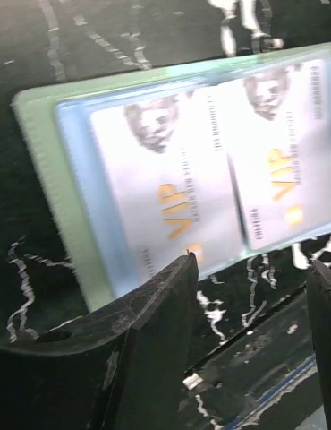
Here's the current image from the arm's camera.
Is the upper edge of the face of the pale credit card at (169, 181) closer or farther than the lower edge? closer
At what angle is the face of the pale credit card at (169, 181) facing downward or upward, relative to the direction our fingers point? 28° up
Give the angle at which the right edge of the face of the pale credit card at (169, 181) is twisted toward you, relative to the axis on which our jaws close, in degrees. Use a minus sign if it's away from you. -28
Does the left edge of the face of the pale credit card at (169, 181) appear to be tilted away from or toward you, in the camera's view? toward
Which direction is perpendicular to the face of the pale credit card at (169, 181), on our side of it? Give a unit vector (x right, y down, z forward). (0.28, 0.33, -0.90)
